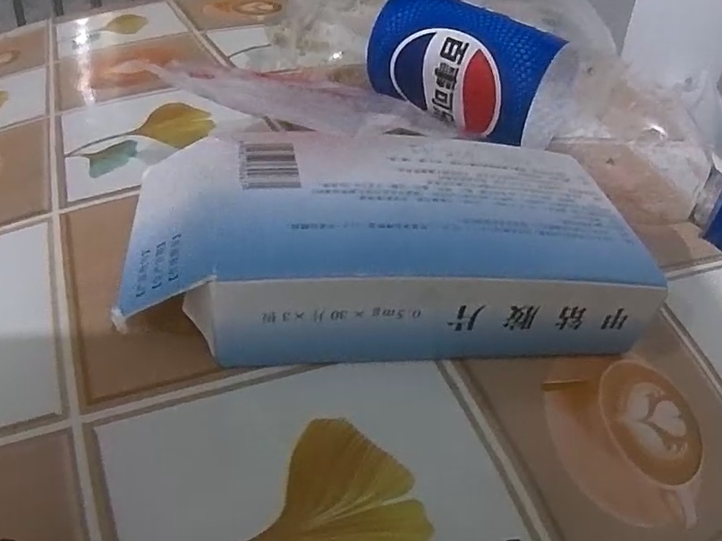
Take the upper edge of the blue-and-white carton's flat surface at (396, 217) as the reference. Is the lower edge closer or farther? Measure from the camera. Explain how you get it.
Normal (right, down, forward): (0.12, -0.71, -0.70)
Result: Closer
